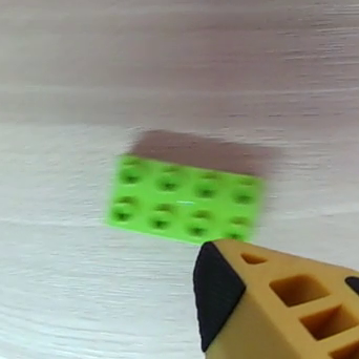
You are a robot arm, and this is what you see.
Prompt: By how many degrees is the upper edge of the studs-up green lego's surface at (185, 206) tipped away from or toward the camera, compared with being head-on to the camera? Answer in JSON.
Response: {"direction": "toward", "degrees": 10}

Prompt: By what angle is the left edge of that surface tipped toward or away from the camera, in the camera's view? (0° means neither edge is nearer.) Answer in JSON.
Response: {"direction": "away", "degrees": 5}

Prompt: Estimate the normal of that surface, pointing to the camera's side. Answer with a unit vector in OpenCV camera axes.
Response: x=-0.09, y=0.11, z=-0.99

